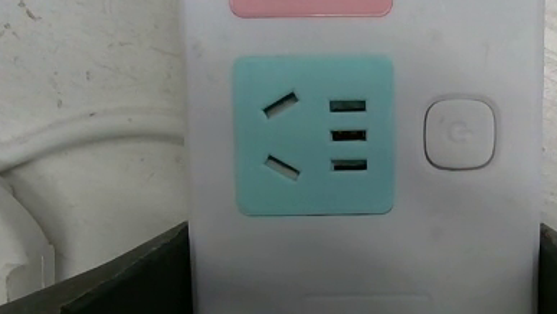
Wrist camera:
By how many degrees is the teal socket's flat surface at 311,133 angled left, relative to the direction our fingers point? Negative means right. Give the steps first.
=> Normal (right, down, forward): x=-0.17, y=0.09, z=-0.98
Fingers: x=0.13, y=-0.76, z=0.64
Result: -2
